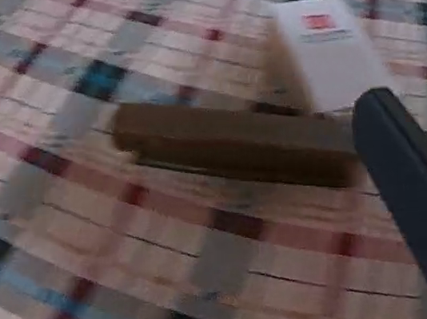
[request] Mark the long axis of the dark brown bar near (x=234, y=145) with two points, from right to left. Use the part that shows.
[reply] (x=356, y=155) and (x=111, y=127)
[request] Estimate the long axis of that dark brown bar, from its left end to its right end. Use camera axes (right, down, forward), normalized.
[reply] x=0.99, y=0.14, z=-0.08
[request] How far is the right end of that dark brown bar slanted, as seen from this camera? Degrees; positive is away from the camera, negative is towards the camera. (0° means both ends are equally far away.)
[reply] -3
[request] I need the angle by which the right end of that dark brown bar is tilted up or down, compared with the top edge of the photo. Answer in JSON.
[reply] {"direction": "down", "degrees": 6}
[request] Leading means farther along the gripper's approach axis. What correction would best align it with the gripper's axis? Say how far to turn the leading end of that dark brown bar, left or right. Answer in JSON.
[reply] {"turn": "right", "degrees": 74}
